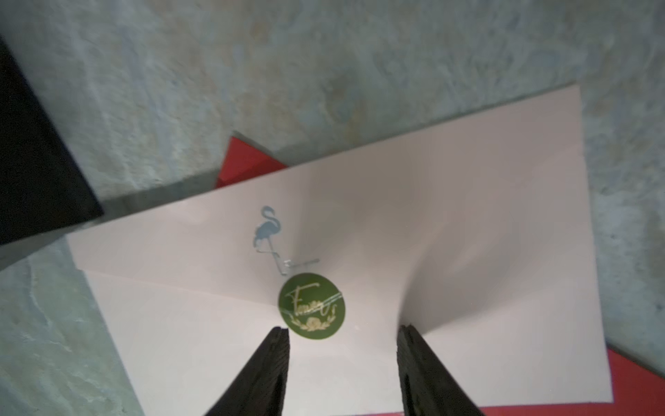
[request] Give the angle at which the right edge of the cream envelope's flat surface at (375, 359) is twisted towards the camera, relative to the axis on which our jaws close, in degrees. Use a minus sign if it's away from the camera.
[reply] 7
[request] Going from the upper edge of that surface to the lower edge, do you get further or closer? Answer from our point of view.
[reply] further
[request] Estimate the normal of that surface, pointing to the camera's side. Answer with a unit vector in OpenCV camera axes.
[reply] (-0.16, 0.27, -0.95)
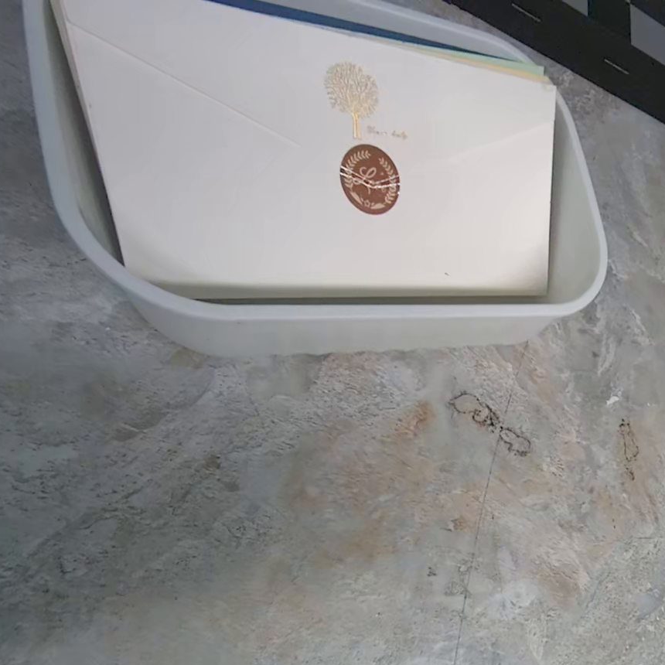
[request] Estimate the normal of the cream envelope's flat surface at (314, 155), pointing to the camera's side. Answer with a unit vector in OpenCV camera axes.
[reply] (0.15, 0.17, -0.97)
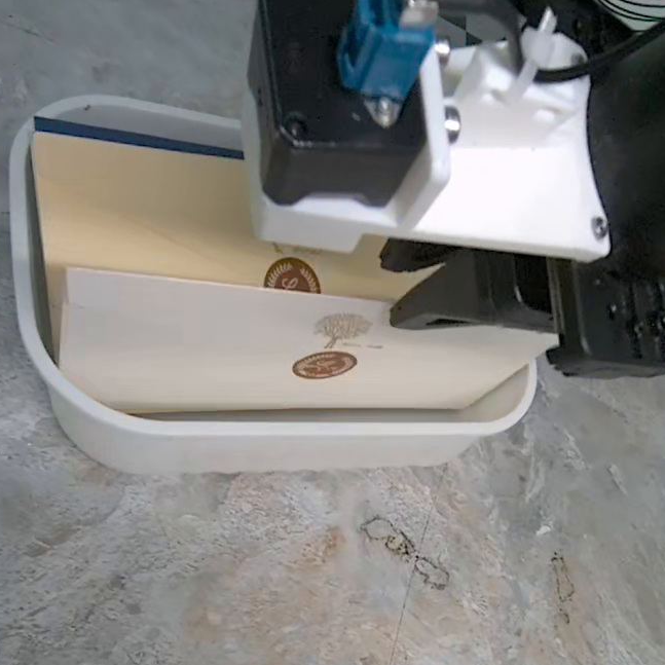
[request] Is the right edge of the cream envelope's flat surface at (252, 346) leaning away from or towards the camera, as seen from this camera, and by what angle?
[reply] away by 7 degrees
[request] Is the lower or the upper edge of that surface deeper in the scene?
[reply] lower
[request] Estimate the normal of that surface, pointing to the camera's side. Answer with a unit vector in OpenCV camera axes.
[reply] (0.12, 0.82, -0.56)
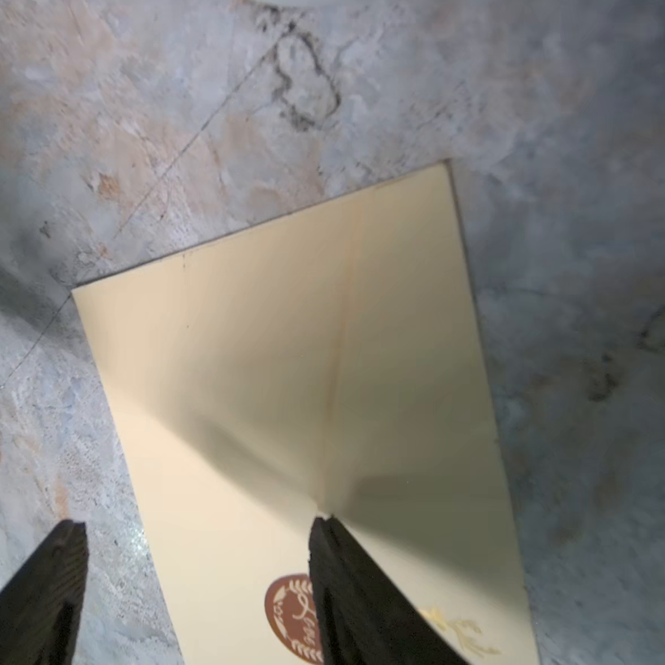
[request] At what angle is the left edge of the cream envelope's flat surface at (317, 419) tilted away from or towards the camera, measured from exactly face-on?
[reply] away by 6 degrees
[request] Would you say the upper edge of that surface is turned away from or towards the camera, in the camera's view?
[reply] towards
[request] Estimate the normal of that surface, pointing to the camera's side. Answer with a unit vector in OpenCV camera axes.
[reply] (-0.05, 0.27, -0.96)
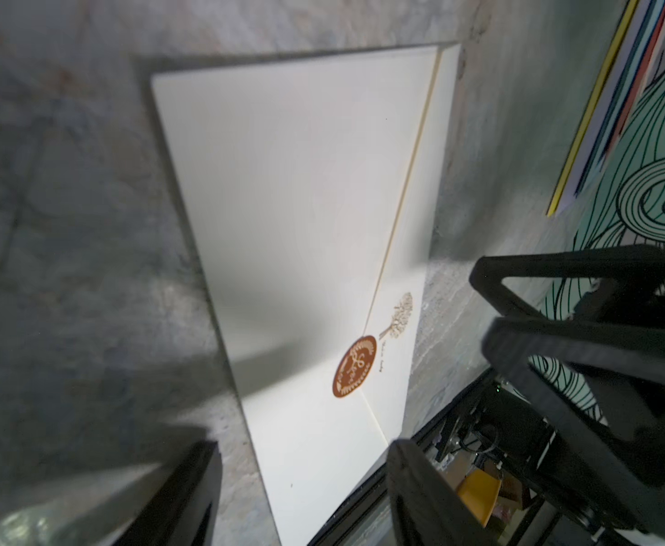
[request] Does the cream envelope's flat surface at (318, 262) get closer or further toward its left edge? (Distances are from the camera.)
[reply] closer
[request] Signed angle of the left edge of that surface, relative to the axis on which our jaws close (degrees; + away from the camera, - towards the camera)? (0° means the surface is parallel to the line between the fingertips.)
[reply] -40
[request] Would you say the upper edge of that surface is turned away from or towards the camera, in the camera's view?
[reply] towards
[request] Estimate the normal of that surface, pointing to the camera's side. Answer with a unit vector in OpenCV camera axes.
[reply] (0.71, 0.37, -0.60)
